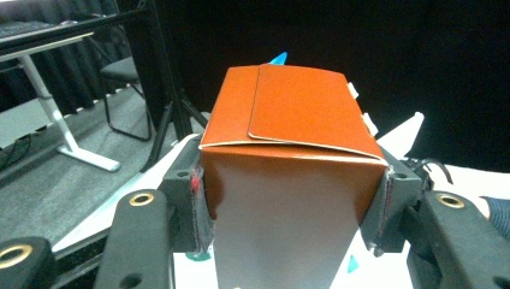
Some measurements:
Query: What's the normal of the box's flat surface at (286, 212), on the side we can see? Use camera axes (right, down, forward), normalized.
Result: [-0.05, 0.53, -0.85]
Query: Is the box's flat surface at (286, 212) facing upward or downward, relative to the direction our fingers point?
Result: Down.
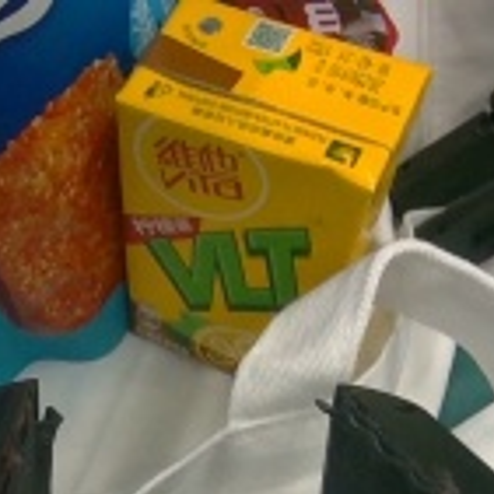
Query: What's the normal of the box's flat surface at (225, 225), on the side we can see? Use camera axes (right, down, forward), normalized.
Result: [-0.36, 0.70, -0.61]
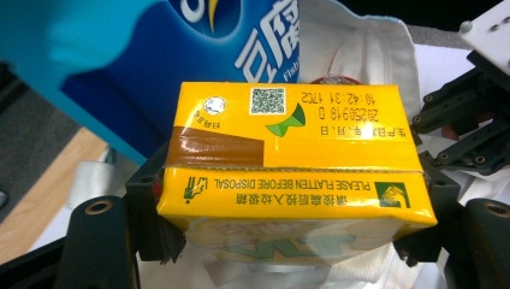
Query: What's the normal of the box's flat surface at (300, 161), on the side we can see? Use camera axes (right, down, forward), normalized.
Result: [-0.02, -0.44, -0.90]
